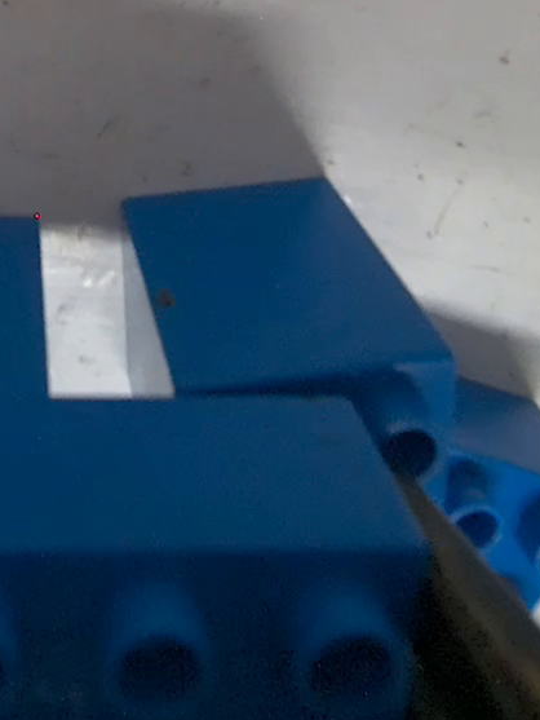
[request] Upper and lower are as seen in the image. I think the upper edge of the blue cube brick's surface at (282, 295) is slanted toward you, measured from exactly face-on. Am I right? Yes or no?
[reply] no
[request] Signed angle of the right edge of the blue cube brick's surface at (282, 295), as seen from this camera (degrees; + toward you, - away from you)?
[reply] -8
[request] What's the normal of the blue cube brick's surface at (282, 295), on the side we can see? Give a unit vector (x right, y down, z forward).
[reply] (0.09, -0.74, -0.66)
